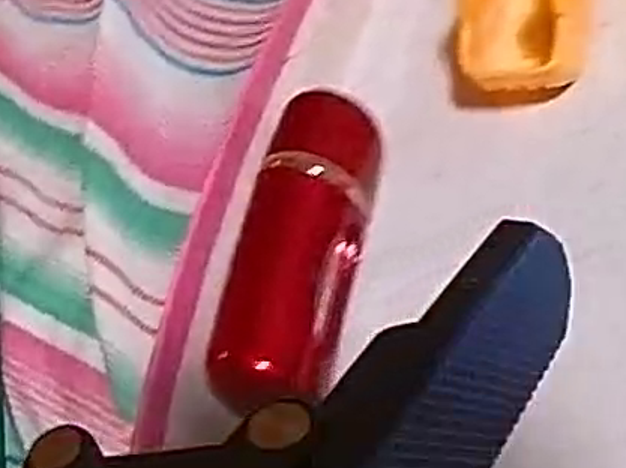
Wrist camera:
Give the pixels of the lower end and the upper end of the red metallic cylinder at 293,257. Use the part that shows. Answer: 251,419 and 347,97
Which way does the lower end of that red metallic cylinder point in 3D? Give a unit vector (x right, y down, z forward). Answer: x=-0.32, y=0.86, z=-0.40
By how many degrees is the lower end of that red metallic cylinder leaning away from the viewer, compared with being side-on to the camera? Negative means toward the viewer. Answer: -22
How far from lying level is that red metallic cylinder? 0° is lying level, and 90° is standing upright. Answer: 3°
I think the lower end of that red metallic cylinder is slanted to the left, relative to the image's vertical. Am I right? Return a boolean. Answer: true
